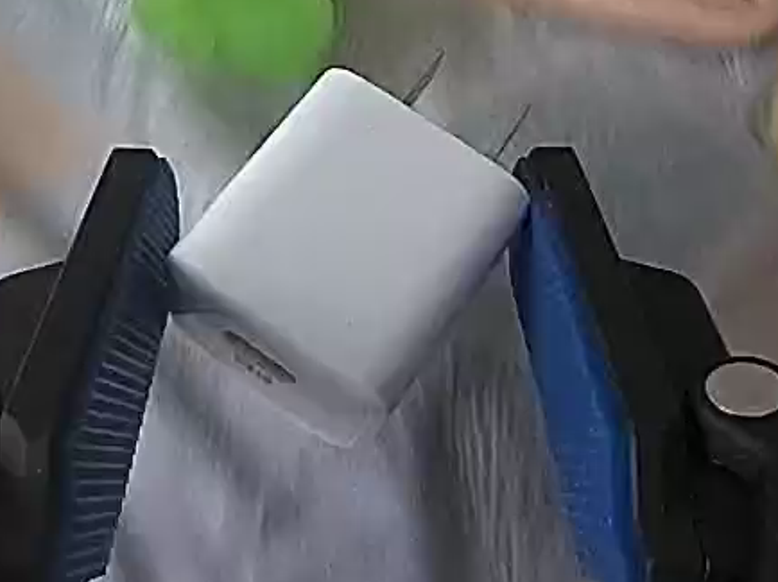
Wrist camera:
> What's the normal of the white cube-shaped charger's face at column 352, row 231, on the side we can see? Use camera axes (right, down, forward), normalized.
x=0.18, y=-0.24, z=-0.95
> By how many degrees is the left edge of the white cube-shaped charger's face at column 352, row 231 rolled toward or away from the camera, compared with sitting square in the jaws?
Toward by 7 degrees
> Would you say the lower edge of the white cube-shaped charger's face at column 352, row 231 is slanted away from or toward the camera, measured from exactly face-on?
Toward
